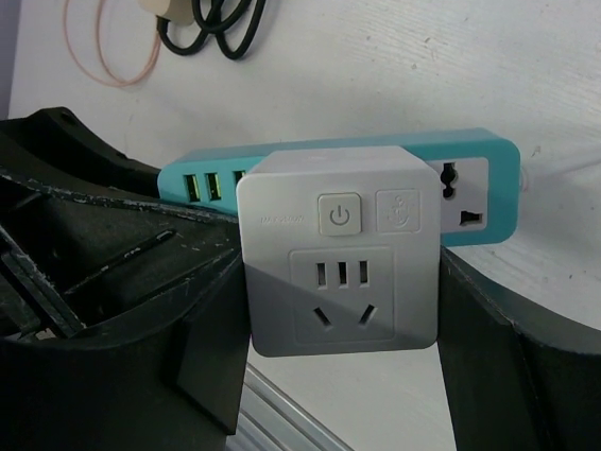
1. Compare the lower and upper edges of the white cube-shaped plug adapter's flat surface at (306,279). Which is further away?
The lower edge.
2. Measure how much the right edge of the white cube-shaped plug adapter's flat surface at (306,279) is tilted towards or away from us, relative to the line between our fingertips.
2 degrees away from us.
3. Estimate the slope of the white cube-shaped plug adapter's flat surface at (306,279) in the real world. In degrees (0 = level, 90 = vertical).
31 degrees.
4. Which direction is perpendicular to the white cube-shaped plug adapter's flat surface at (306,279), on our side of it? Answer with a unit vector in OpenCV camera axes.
x=-0.09, y=0.24, z=-0.97
